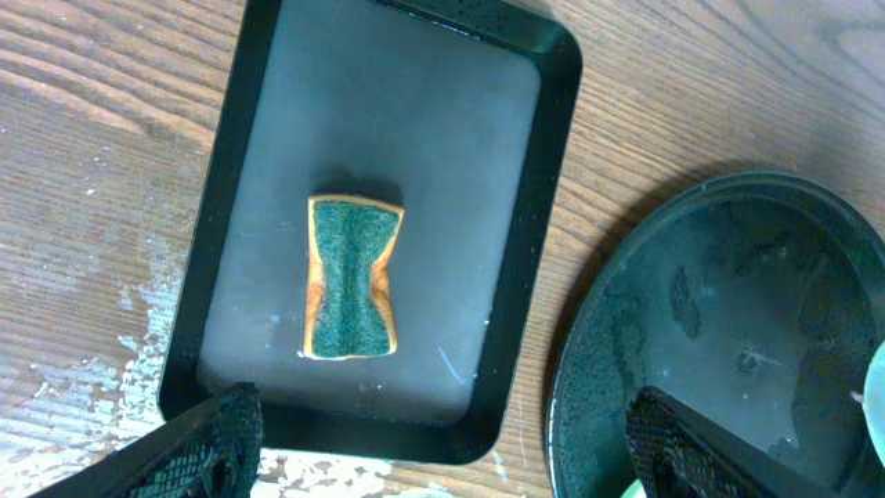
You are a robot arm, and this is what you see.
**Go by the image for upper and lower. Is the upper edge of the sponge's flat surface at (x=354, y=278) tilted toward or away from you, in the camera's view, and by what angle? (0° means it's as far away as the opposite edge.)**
toward me by 8°

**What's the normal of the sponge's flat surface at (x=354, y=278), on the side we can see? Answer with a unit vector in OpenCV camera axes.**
(0.28, 0.07, -0.96)

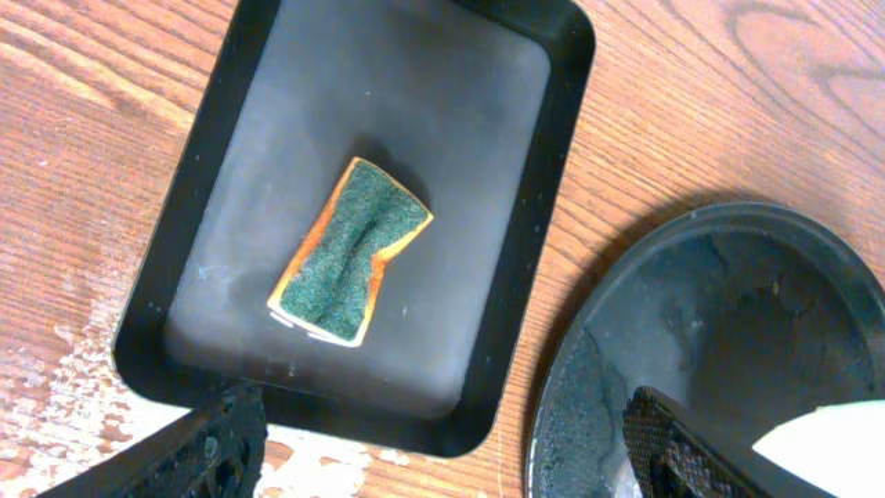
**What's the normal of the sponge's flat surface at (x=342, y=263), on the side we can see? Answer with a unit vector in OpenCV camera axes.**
(0.23, -0.02, -0.97)

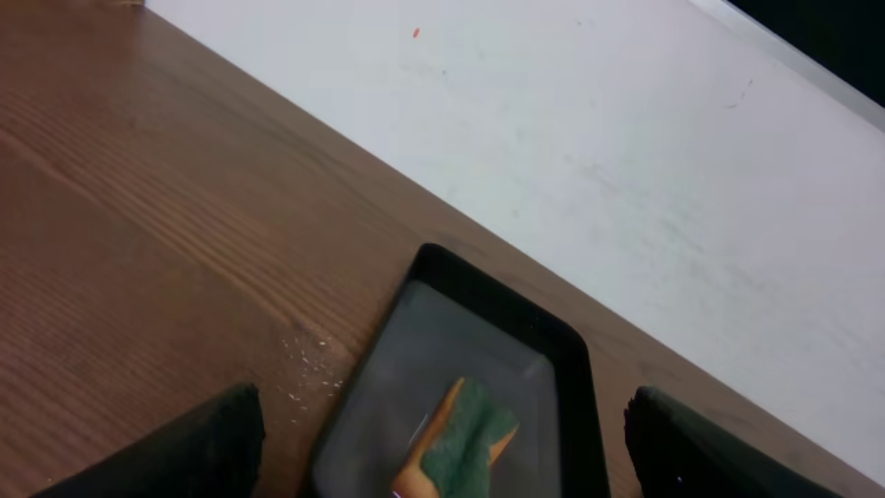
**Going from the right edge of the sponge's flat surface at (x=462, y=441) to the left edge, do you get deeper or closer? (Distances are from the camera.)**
closer

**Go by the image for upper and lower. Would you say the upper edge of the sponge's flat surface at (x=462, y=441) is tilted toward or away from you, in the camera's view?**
away from me

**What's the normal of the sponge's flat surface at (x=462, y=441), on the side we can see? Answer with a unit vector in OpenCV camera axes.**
(0.45, -0.73, -0.51)

